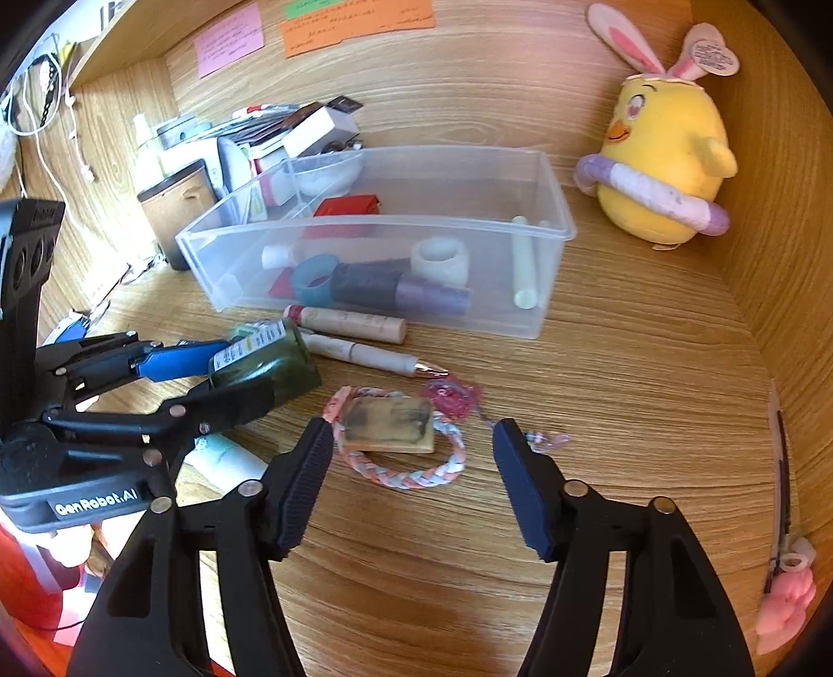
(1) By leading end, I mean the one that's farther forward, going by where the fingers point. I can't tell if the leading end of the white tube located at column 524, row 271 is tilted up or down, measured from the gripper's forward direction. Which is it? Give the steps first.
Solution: Ends: lower column 526, row 309; upper column 521, row 233
Axis, upper to lower (right, down, forward): (0.27, 0.64, 0.72)
Fingers: (-0.02, -0.23, 0.97)
Result: down
